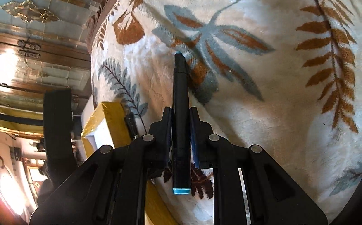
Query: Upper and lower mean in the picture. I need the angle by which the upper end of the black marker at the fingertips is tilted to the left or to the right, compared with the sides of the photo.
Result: 0 degrees.
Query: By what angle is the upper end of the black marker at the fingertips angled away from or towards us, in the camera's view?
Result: 21 degrees away from us.
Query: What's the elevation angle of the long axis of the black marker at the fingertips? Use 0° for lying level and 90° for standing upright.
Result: 22 degrees.
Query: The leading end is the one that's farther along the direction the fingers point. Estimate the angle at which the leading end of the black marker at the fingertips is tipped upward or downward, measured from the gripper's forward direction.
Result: 41 degrees upward.
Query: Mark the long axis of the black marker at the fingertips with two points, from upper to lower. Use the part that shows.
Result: 180,53 and 181,194
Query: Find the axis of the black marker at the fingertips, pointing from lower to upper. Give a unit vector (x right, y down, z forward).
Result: (0.00, -0.94, 0.35)
